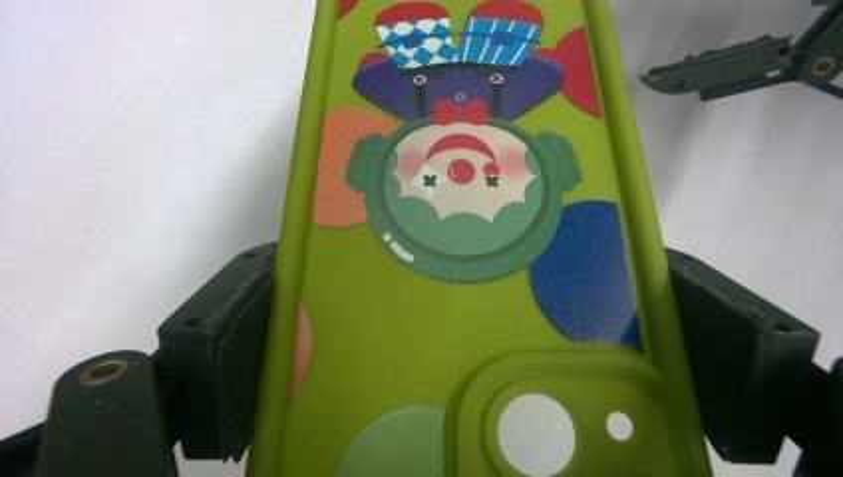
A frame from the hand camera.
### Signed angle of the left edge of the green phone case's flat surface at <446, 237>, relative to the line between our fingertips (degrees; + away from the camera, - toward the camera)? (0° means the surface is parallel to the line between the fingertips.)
3

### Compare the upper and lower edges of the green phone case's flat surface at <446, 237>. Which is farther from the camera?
upper

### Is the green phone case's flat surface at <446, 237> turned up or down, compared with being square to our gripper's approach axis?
up

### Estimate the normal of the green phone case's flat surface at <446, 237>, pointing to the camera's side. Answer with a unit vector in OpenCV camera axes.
(-0.06, -0.36, -0.93)

